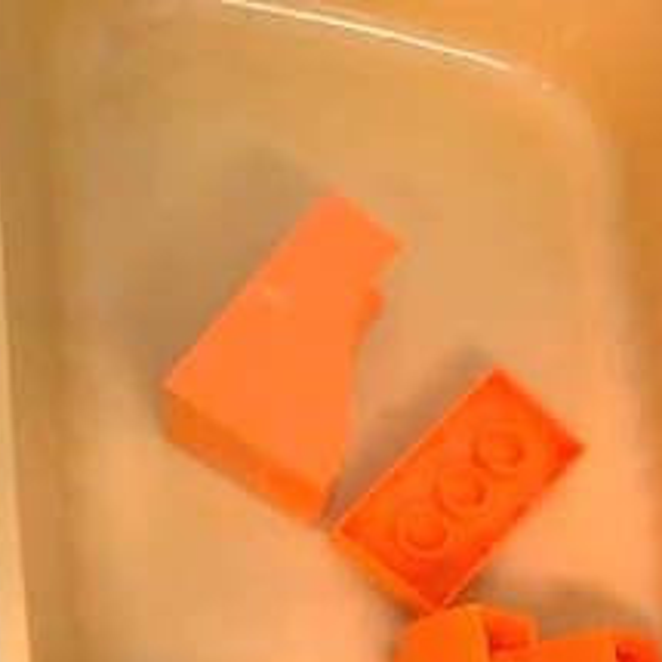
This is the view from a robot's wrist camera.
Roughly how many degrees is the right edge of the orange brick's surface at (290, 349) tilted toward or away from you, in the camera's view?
6° away from me.
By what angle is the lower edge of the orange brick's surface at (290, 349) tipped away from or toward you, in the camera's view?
24° toward me.
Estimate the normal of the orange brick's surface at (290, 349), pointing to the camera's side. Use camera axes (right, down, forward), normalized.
[0.13, -0.41, -0.90]
